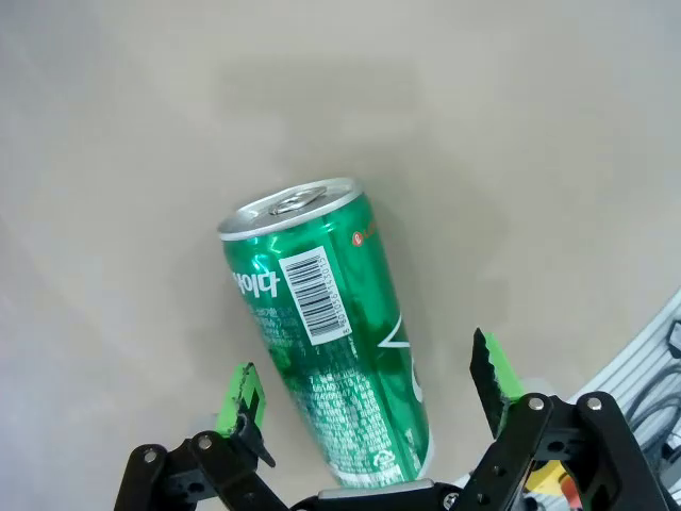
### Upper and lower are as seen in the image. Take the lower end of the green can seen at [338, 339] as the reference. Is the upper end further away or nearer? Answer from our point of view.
Nearer.

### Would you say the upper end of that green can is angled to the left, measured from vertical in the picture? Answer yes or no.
Yes.

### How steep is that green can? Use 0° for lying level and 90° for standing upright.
1°.

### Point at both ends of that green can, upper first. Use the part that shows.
[281, 191] and [398, 485]

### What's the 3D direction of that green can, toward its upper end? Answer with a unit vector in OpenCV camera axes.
(-0.31, -0.90, -0.31)

